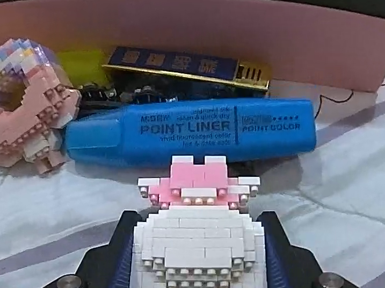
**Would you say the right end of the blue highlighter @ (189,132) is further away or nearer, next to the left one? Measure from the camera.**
nearer

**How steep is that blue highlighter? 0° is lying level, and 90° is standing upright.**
6 degrees

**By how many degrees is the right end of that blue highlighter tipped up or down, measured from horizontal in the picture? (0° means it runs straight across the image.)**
up by 4 degrees

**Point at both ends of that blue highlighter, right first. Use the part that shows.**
(315,123) and (63,141)

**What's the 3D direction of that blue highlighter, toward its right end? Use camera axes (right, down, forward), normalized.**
[0.99, -0.06, -0.16]

